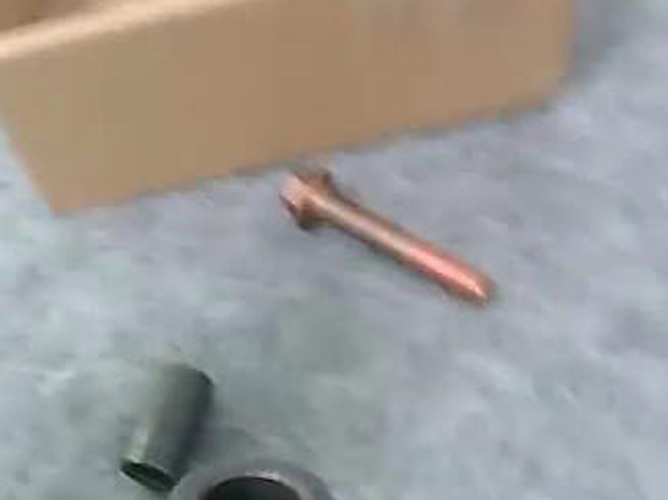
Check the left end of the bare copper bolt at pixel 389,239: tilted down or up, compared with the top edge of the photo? up
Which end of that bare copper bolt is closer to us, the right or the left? the right end
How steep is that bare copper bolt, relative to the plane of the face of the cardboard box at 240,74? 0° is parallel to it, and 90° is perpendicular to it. 46°
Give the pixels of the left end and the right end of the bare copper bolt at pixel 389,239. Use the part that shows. 287,182 and 491,295
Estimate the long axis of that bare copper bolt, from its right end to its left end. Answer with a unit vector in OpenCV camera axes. x=-0.79, y=-0.45, z=0.42
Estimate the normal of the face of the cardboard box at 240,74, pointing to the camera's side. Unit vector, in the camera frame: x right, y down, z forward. x=0.14, y=0.74, z=-0.65
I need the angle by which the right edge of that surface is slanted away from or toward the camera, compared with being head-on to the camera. away from the camera by 6°
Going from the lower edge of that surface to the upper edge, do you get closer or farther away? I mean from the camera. closer
